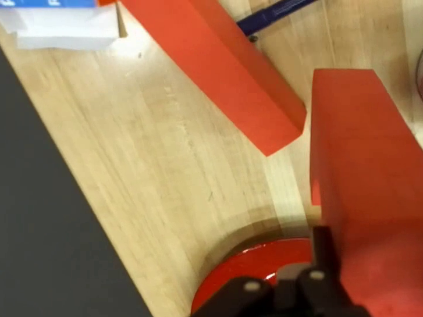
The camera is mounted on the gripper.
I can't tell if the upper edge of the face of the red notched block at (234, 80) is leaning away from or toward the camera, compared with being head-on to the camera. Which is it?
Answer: toward
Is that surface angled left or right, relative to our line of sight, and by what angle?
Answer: 12° left
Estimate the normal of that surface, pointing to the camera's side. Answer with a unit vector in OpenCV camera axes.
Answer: x=-0.23, y=0.54, z=-0.81
